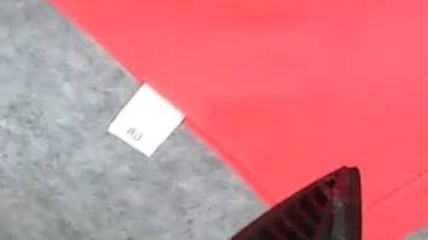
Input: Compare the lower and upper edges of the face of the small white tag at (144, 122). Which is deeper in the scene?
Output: Lower.
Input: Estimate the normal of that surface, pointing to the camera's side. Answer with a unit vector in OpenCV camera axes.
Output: (-0.30, 0.47, -0.83)
